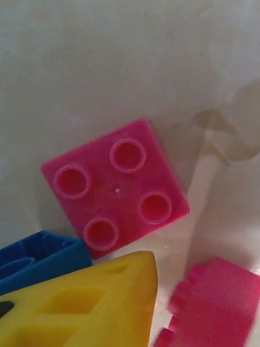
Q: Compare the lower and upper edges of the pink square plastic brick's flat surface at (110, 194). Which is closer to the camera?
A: Upper
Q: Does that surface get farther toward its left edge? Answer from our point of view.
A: Yes
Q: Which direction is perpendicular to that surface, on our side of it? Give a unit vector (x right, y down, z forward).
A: (-0.13, 0.20, -0.97)
